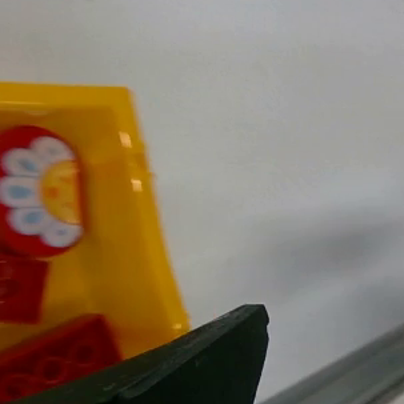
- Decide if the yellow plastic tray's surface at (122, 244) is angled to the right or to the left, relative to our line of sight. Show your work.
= Normal (right, down, forward): (-0.79, 0.16, -0.60)
Result: to the left
